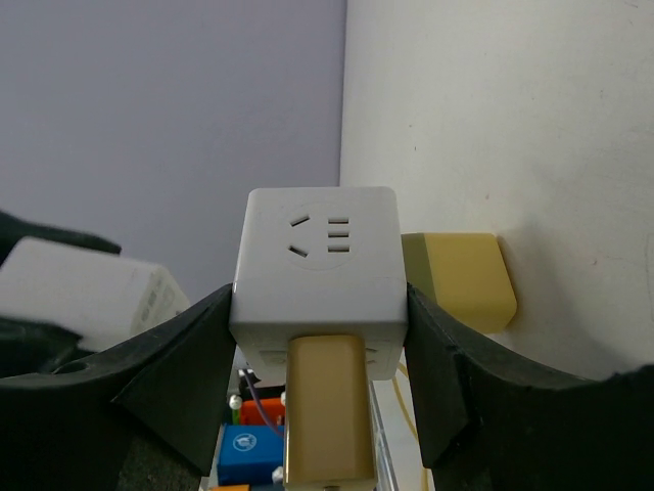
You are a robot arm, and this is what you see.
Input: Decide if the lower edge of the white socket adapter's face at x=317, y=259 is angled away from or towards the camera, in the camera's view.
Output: Towards.
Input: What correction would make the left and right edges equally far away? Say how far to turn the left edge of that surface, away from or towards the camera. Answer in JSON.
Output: {"turn": "towards", "degrees": 1}
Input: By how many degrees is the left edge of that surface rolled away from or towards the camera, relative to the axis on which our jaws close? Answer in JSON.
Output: {"direction": "towards", "degrees": 1}
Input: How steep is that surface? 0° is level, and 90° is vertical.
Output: 86 degrees.
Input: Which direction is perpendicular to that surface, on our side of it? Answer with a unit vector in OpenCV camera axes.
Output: [0.00, -0.58, -0.81]
